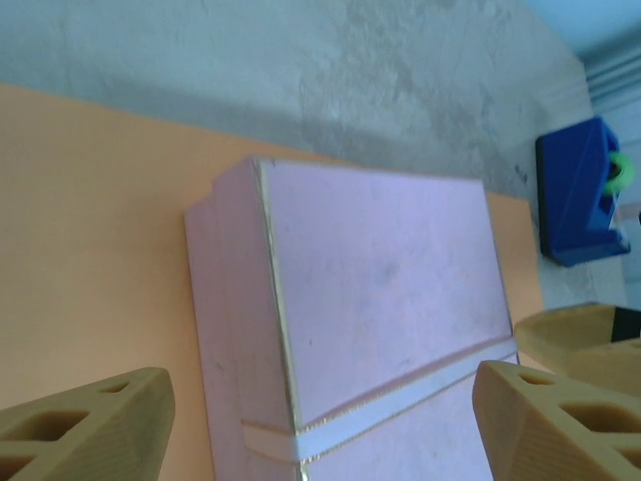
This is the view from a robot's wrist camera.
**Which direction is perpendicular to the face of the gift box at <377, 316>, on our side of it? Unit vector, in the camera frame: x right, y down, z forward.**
[0.63, -0.17, -0.76]

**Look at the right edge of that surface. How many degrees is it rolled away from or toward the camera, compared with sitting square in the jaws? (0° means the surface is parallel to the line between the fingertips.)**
Away by 38 degrees

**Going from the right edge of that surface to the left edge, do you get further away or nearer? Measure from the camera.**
Nearer

